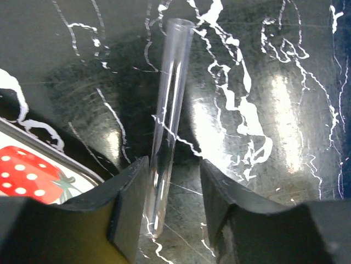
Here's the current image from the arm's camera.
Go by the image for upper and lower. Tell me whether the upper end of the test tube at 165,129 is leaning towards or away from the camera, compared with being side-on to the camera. Towards the camera
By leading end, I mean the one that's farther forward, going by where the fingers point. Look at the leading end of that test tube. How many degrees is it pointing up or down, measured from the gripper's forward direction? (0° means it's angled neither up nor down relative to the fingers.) 55° up
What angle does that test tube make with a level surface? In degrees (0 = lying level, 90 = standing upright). 0°
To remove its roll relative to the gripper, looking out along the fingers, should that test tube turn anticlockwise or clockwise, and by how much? Turn it 8° anticlockwise
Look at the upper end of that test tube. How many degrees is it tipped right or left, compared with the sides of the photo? 7° right
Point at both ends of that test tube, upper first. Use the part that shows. 179,18 and 152,237
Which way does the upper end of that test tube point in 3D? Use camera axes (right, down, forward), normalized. x=0.13, y=-0.96, z=-0.24
